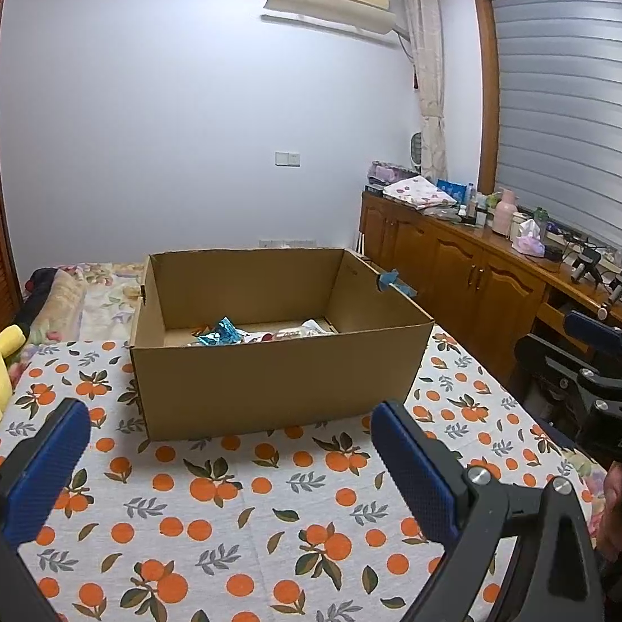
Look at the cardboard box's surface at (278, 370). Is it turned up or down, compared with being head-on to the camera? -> Down
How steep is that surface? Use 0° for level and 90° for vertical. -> 88 degrees
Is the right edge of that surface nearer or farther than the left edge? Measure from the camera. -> Farther
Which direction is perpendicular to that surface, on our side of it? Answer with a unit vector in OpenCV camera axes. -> (0.35, 0.52, -0.78)
